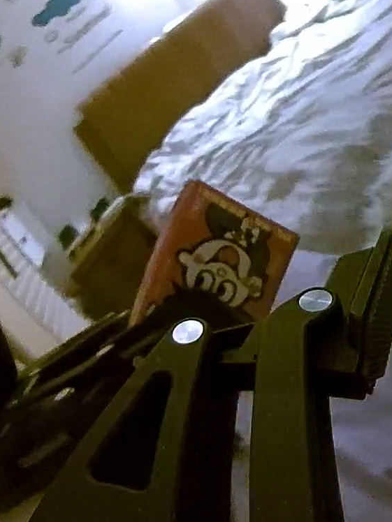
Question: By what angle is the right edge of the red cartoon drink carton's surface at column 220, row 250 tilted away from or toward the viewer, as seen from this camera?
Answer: Toward by 3°

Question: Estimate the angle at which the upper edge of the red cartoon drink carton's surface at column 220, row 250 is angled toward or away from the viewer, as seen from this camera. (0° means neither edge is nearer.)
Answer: Away by 4°

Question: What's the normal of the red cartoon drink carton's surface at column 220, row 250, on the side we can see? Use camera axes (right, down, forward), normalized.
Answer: (-0.10, -0.05, -0.99)

